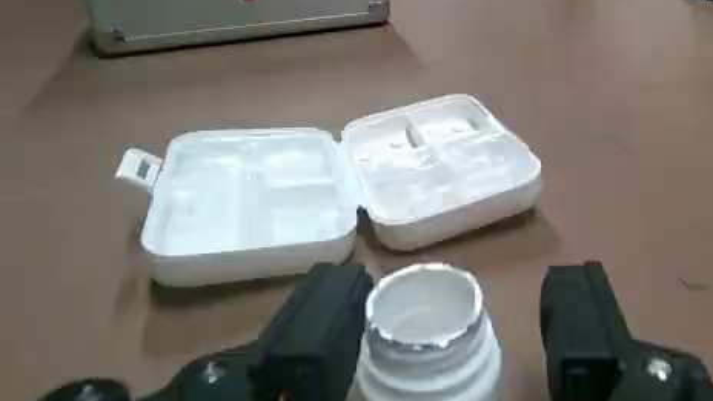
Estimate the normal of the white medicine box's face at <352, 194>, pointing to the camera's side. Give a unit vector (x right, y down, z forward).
[-0.15, -0.86, -0.48]
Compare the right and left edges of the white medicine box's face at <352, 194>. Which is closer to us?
the right edge
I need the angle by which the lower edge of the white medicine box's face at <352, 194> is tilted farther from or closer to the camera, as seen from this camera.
61° closer to the camera
